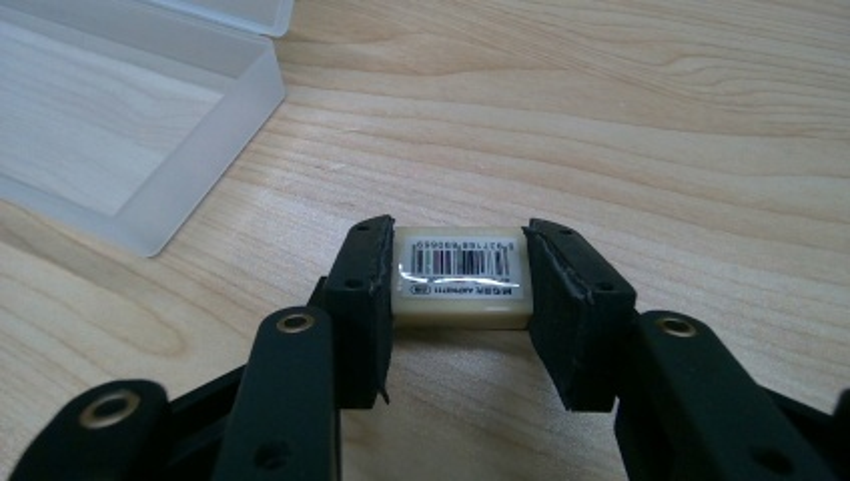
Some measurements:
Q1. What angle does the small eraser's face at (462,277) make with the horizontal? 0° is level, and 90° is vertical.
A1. 7 deg

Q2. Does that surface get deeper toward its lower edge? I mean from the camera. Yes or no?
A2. no

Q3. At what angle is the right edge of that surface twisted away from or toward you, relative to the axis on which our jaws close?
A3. 0 deg

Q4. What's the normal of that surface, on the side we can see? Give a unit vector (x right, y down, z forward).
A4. [0.01, -0.59, -0.81]

